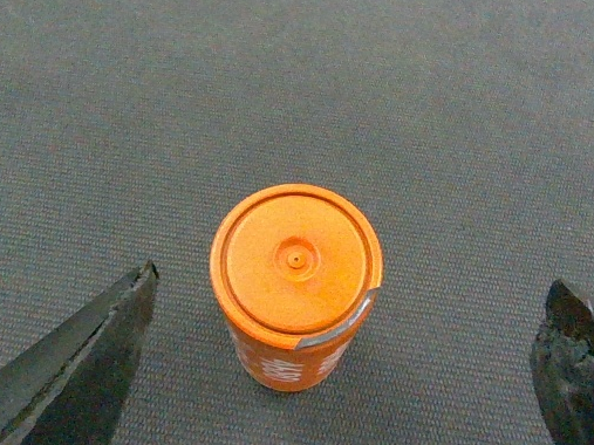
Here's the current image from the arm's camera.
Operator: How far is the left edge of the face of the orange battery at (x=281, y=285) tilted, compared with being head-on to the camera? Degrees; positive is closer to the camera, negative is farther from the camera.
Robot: 0
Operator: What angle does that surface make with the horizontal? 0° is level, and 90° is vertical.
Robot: 2 degrees
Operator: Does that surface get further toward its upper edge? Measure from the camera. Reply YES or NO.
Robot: YES
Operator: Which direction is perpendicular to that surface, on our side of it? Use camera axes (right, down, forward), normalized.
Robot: [0.03, -0.46, -0.89]
